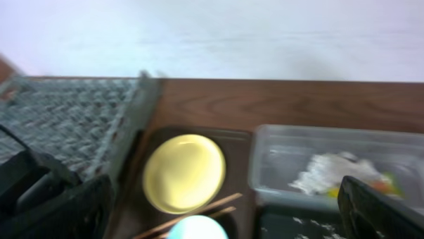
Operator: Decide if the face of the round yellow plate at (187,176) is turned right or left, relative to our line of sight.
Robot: left
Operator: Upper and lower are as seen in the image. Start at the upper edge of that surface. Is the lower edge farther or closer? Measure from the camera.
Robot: closer
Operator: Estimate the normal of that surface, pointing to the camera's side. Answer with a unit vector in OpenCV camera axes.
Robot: x=-0.22, y=-0.55, z=-0.81
